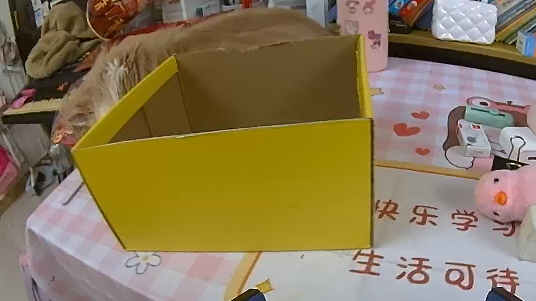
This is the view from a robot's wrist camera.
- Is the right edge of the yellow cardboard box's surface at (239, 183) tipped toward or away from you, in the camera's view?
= Toward me
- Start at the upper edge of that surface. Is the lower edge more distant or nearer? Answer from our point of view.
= More distant
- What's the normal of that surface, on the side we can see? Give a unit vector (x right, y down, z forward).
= x=-0.17, y=0.57, z=-0.81
